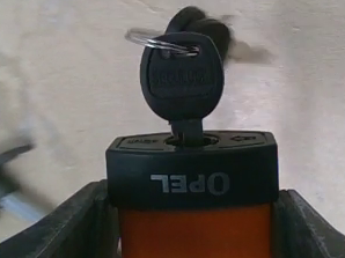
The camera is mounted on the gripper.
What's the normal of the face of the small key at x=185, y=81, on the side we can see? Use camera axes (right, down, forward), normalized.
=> (-0.08, 0.13, -0.99)
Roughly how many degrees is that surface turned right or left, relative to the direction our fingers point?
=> 1 degree right.
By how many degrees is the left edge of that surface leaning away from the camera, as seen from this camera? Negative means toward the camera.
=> 3
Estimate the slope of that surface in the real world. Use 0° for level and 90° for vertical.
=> 22 degrees.
